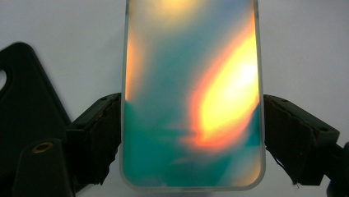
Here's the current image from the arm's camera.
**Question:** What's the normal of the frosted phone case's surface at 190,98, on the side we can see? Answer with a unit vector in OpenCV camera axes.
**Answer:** [0.00, -0.11, -0.99]

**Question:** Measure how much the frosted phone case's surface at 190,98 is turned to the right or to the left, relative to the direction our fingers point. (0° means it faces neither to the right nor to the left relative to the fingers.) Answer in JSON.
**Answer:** {"direction": "none", "degrees": 0}

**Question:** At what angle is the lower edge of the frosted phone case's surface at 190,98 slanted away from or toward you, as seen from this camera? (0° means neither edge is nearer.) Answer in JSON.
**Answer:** {"direction": "toward", "degrees": 6}

